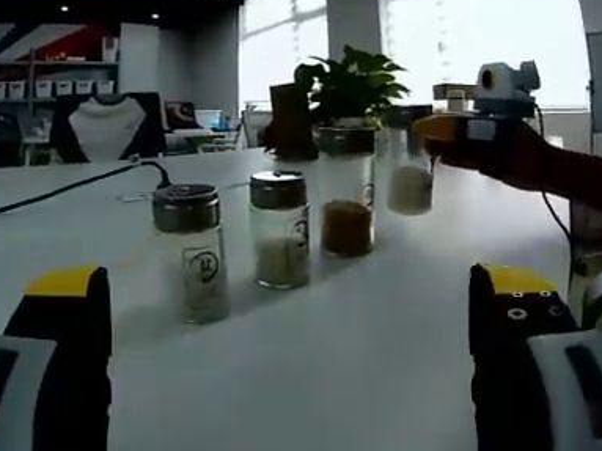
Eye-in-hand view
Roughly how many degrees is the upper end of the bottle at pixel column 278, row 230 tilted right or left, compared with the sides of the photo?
left by 5°
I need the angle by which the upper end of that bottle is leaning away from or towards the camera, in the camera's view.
towards by 18°
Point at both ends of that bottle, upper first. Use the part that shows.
column 274, row 171 and column 284, row 289
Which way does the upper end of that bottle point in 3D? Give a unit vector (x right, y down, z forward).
x=-0.07, y=-0.96, z=-0.28
